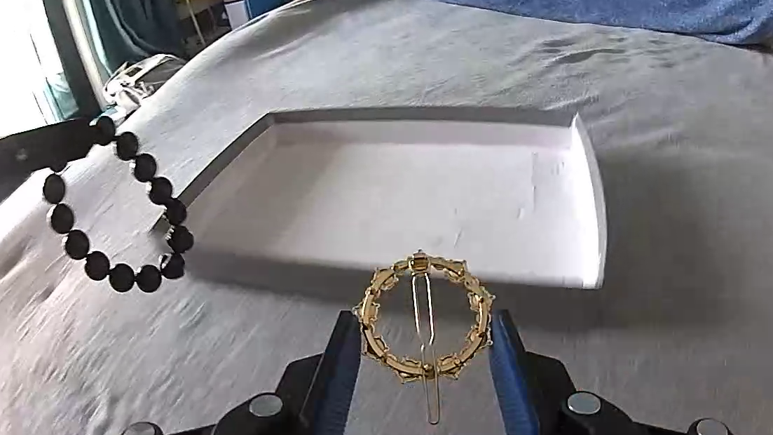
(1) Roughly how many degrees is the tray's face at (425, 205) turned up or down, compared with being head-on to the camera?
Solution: 51 degrees up
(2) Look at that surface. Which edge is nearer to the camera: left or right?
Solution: the right edge
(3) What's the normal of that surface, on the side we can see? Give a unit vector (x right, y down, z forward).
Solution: x=-0.16, y=-0.76, z=-0.63
